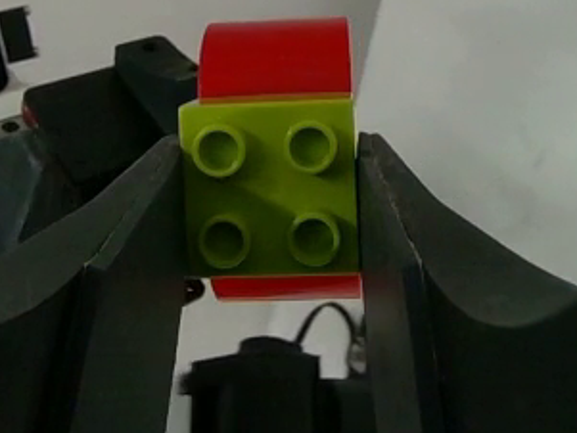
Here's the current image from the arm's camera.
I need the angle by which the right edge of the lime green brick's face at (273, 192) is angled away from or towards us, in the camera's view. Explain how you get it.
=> Normal (right, down, forward): [-0.09, 0.14, -0.99]
Result: towards us by 7 degrees
